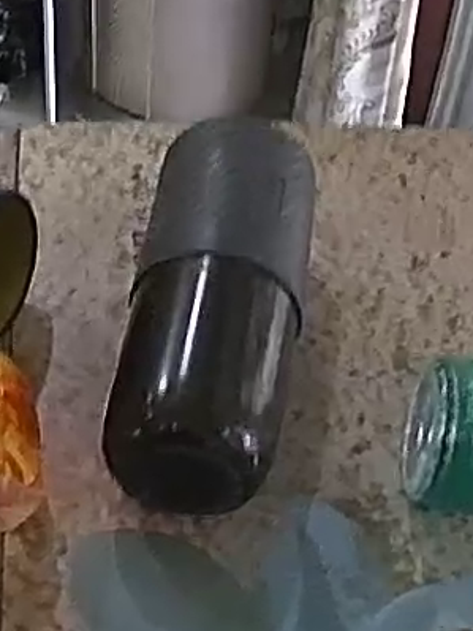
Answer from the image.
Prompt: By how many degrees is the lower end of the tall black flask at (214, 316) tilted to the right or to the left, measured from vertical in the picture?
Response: To the left by 8°

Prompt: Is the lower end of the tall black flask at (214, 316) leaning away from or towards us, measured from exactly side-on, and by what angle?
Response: Towards us by 36°

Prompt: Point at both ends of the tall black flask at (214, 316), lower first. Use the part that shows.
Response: (182, 517) and (240, 115)

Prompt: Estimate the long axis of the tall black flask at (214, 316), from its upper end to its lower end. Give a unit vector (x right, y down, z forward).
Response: x=-0.11, y=0.81, z=-0.57

